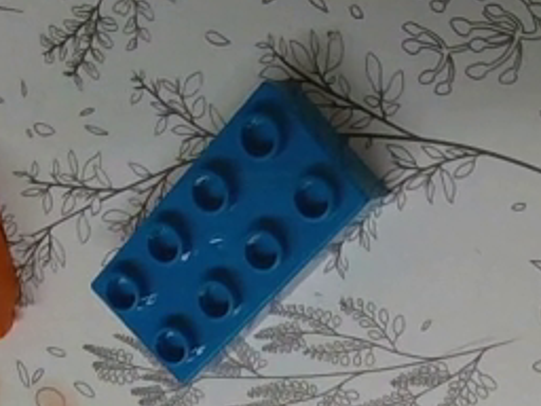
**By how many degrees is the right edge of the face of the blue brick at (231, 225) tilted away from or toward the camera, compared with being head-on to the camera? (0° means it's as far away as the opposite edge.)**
25 degrees toward the camera

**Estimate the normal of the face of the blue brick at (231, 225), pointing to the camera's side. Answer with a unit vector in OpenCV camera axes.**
x=-0.37, y=0.07, z=-0.92

